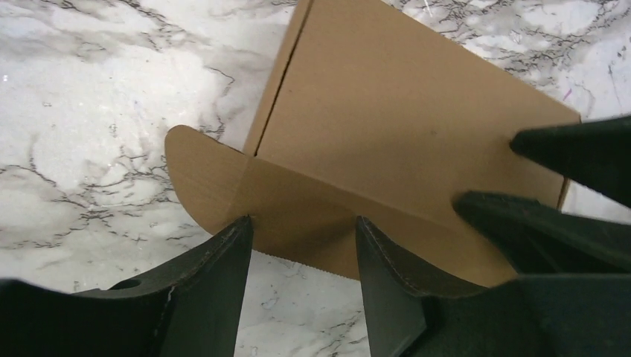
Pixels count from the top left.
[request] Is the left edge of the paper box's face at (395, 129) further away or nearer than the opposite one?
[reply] nearer
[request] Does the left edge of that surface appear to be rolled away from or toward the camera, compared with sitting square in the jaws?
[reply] toward the camera
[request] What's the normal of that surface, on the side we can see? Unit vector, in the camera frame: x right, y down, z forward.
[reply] x=0.24, y=0.00, z=-0.97
